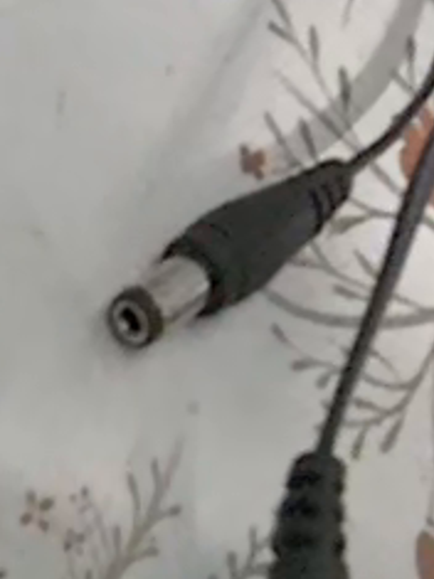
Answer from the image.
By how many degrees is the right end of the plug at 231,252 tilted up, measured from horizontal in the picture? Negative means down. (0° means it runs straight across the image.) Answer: 34
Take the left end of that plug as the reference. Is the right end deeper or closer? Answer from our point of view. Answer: Deeper.
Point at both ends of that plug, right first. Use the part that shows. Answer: 354,169 and 111,334
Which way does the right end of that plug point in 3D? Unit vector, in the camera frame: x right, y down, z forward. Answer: [0.65, -0.42, 0.64]
